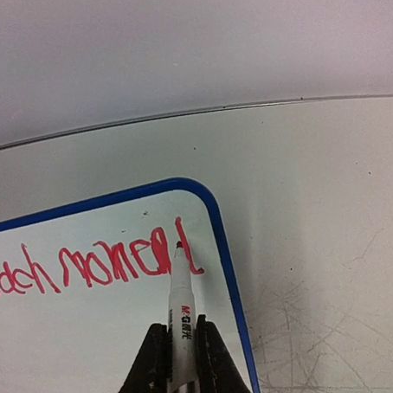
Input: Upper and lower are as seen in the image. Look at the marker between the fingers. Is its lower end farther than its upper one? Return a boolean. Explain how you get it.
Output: Ends: lower (182, 392); upper (182, 242)
Axis, upper to lower (right, down, forward): x=0.05, y=0.31, z=-0.95
Result: false
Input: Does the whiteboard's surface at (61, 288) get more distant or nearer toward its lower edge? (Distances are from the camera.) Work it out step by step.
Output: Normal (right, down, forward): x=-0.05, y=0.27, z=-0.96
Result: more distant
